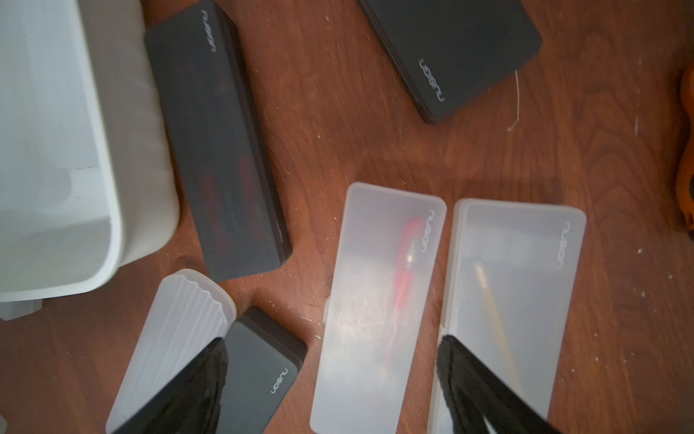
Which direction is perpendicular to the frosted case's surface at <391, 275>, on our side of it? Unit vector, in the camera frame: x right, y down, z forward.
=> [-0.15, 0.20, -0.97]
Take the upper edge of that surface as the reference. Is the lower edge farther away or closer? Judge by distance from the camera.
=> farther away
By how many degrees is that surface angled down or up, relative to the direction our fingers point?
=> up by 16 degrees
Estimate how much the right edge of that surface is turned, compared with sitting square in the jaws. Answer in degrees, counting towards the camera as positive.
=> 11
